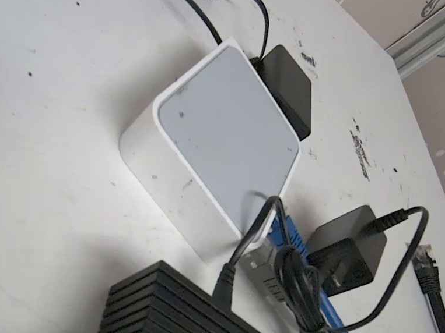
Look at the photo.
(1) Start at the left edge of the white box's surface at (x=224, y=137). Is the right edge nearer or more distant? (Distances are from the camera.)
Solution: more distant
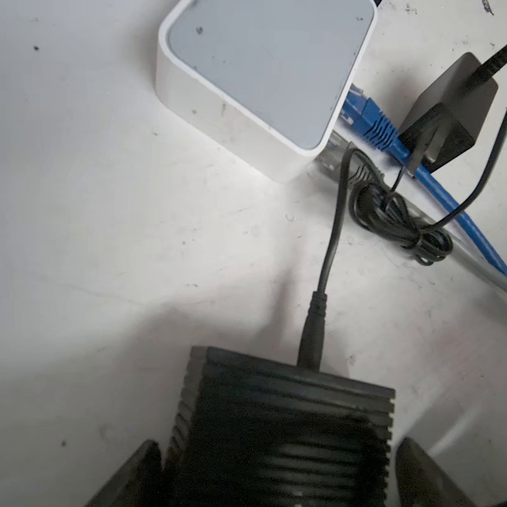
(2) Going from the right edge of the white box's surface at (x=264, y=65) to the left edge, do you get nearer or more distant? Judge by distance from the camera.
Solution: nearer
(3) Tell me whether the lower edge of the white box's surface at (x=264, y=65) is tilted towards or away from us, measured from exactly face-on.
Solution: towards us
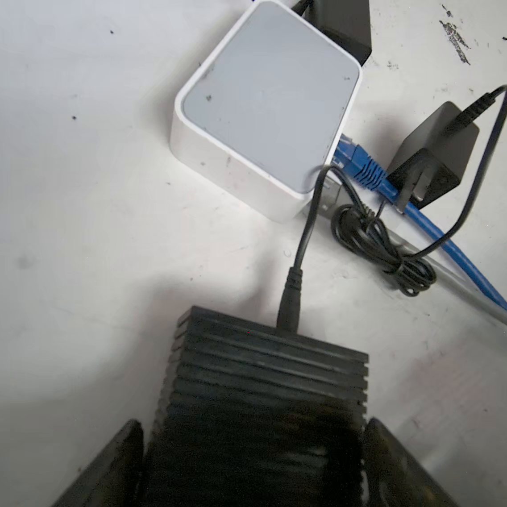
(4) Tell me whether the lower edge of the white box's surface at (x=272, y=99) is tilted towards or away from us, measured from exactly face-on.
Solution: towards us
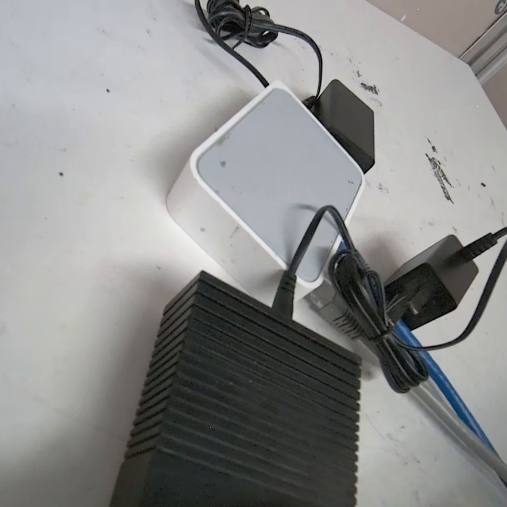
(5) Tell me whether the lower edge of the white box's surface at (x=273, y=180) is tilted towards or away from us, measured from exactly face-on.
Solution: towards us
